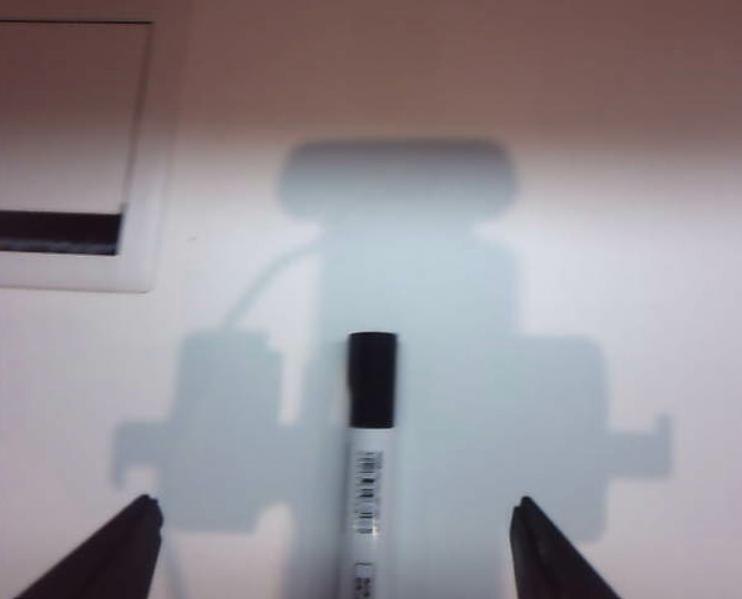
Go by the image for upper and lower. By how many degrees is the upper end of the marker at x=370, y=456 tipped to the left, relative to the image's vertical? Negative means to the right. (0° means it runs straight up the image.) -2
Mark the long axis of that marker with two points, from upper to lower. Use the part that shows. x=374, y=332 and x=366, y=598
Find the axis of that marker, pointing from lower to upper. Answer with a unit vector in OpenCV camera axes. [0.03, -0.99, 0.10]
